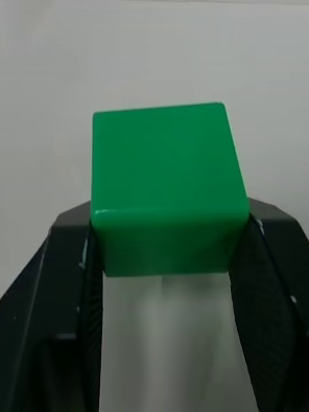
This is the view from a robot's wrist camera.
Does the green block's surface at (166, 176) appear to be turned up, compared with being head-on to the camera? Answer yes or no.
yes

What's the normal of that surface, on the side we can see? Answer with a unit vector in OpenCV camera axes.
x=0.00, y=-0.58, z=-0.81

